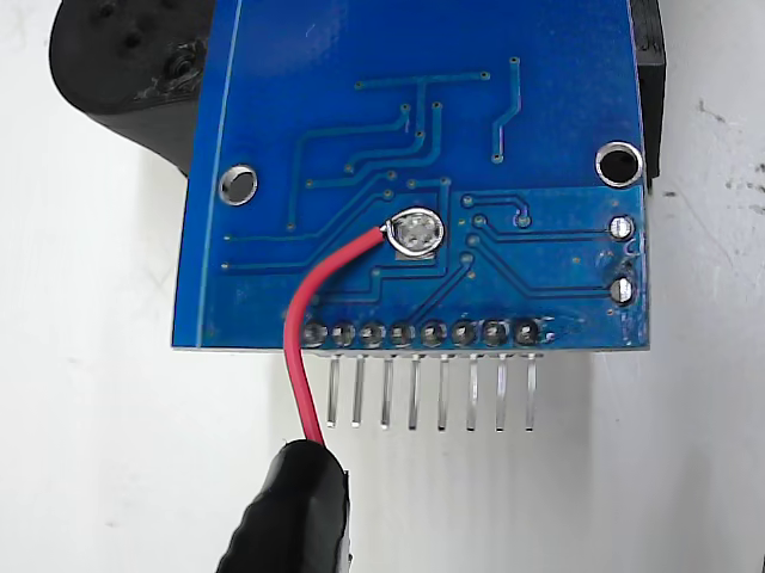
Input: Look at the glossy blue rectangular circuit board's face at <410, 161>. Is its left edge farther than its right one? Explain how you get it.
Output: Normal (right, down, forward): (-0.25, -0.23, -0.94)
Result: yes
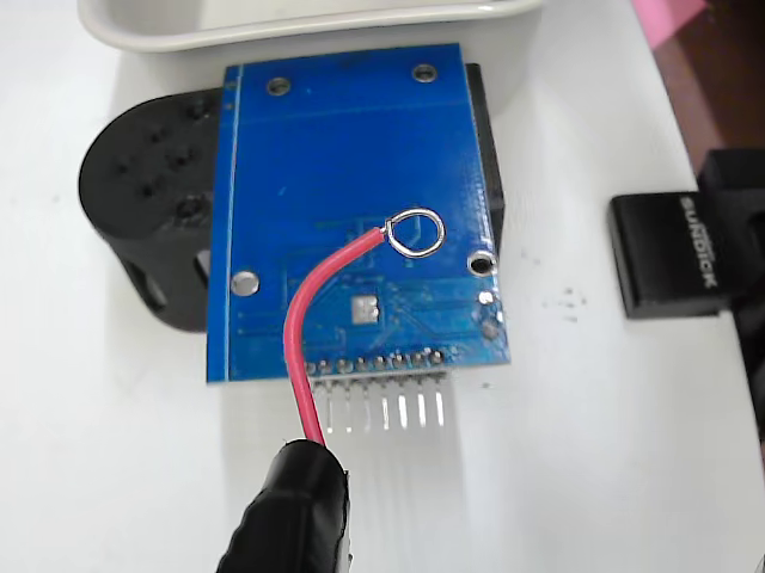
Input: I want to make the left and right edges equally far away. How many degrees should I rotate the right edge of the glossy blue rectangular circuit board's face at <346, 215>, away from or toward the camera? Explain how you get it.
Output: Normal (right, down, forward): (-0.02, -0.51, -0.86)
Result: turn it away from the camera by 4°
